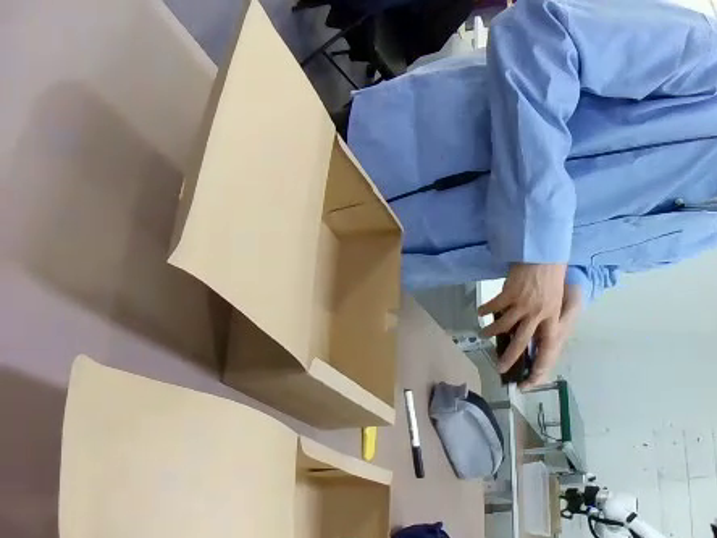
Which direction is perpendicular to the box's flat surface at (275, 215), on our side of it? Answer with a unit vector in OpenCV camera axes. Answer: [0.95, -0.09, -0.29]
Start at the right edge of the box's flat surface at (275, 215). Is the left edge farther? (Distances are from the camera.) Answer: no
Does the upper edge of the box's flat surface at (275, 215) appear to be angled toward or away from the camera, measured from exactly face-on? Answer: away
